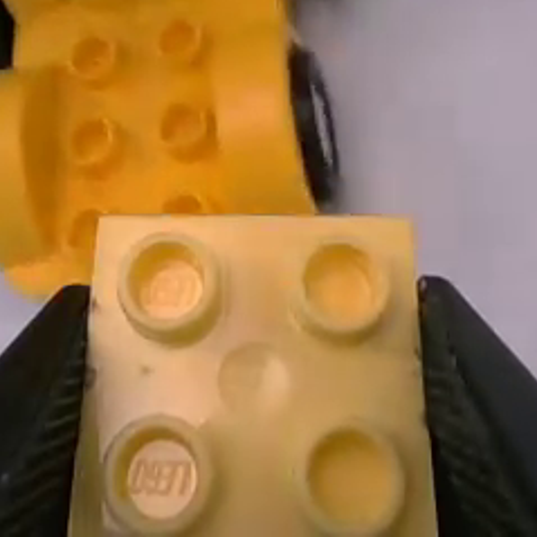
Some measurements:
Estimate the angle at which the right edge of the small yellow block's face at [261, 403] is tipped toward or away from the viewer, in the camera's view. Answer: 1 degree away
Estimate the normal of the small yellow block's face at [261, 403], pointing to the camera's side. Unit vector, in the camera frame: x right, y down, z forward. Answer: [0.03, -0.25, -0.97]
